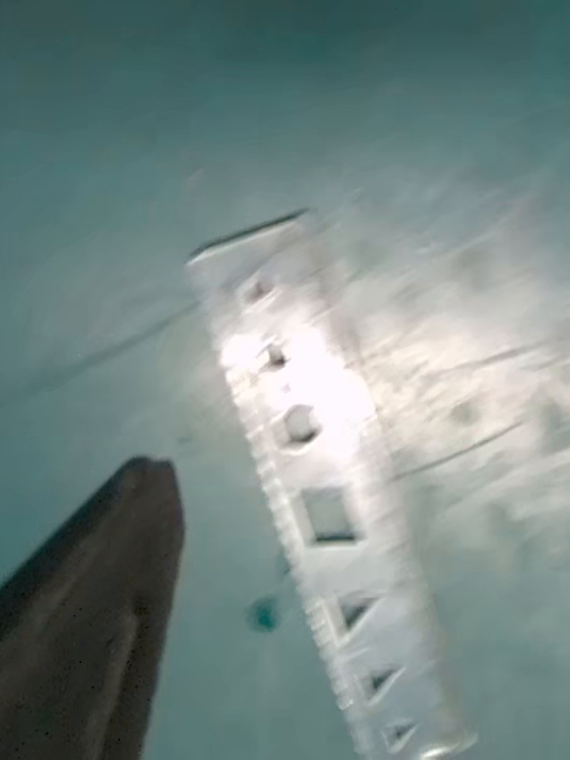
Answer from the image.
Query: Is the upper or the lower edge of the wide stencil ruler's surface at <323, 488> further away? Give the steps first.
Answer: Normal (right, down, forward): [-0.01, 0.45, -0.89]
Result: the lower edge
